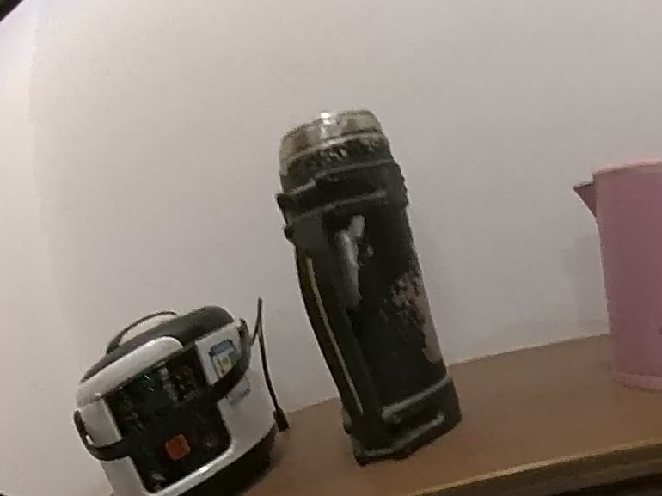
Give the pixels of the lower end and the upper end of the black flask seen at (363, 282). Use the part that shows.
(413, 453) and (324, 113)
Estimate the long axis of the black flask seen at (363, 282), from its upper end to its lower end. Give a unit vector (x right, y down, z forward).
[0.28, 0.96, -0.08]
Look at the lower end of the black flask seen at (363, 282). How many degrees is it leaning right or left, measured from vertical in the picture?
15° right.
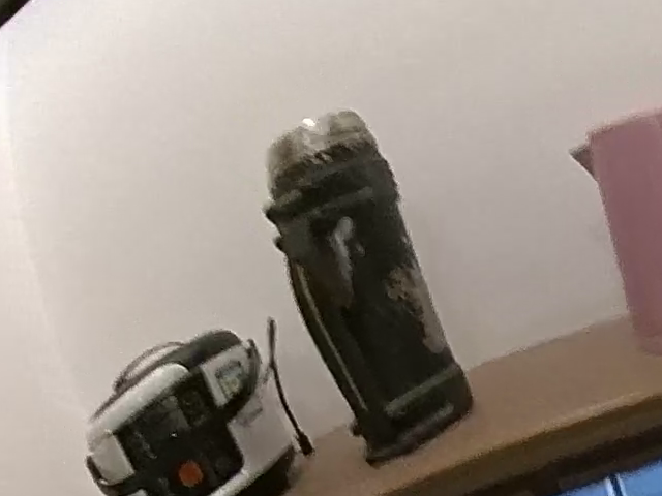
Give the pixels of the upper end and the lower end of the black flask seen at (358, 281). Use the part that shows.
(299, 123) and (429, 440)
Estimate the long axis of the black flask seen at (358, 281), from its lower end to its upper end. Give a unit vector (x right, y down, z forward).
[-0.42, -0.90, 0.12]
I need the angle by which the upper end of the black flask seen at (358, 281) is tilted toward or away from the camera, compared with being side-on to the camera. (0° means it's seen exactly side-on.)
3° away.
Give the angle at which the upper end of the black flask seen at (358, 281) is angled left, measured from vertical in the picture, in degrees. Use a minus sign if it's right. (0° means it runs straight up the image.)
22
